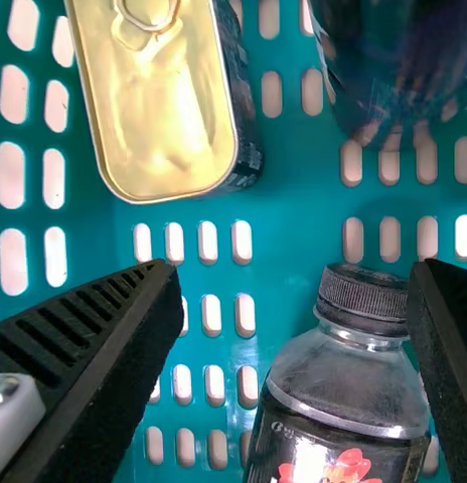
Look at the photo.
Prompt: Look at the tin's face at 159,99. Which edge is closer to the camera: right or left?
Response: Right

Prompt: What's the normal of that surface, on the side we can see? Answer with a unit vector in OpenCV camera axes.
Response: (-0.28, 0.08, -0.96)

